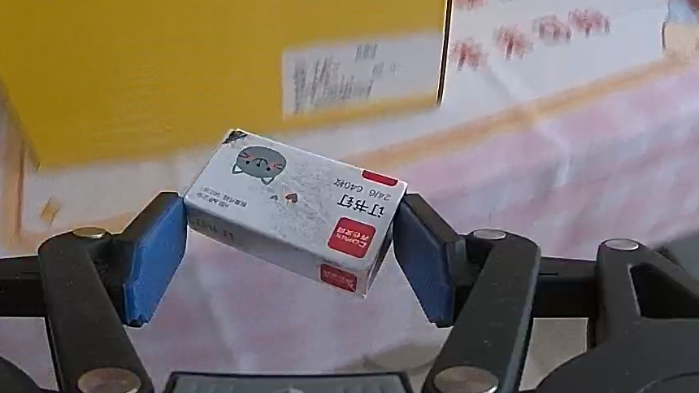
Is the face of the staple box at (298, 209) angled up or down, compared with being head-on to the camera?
up
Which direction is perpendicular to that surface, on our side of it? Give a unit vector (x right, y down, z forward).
[-0.01, -0.66, -0.75]
